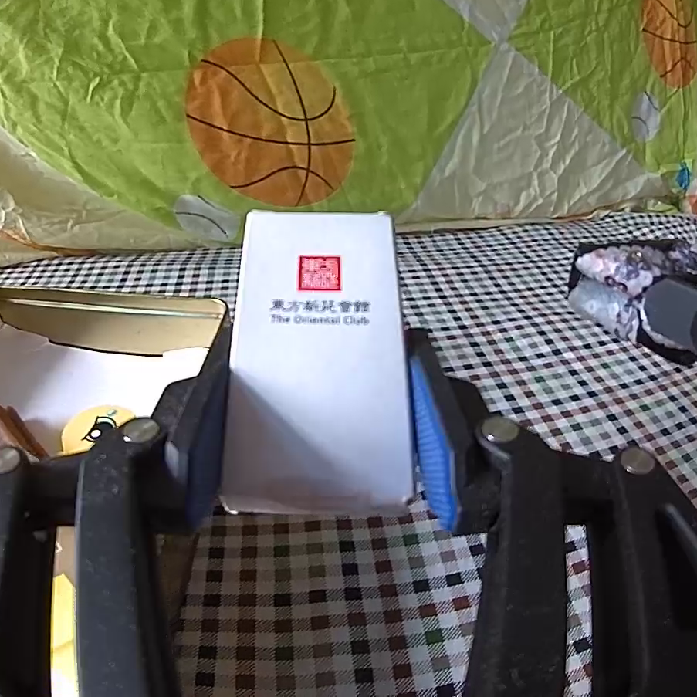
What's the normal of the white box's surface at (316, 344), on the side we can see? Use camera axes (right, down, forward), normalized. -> x=0.08, y=-0.37, z=-0.92
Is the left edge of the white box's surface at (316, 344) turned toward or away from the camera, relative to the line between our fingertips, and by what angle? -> Toward by 1°
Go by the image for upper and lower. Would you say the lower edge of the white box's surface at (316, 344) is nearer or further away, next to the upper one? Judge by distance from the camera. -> Nearer
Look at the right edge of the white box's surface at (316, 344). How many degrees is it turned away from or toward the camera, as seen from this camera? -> Away by 1°
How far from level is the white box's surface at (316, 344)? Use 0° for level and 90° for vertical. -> 34°
